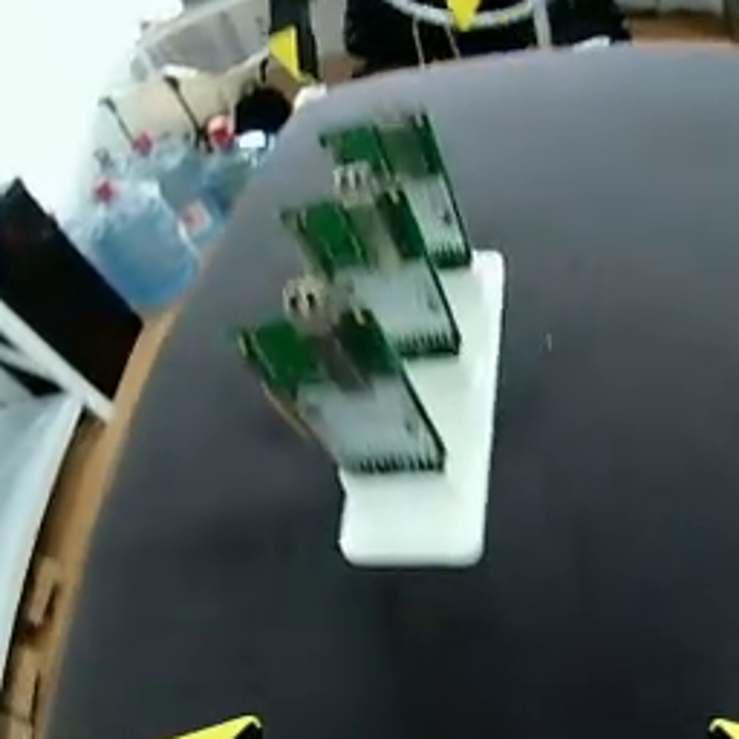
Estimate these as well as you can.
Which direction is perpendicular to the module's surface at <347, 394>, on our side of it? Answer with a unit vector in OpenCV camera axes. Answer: [-0.14, 0.77, -0.62]
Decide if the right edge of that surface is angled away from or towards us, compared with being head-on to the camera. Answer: Towards us.
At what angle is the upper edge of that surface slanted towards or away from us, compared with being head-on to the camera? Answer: Towards us by 54 degrees.
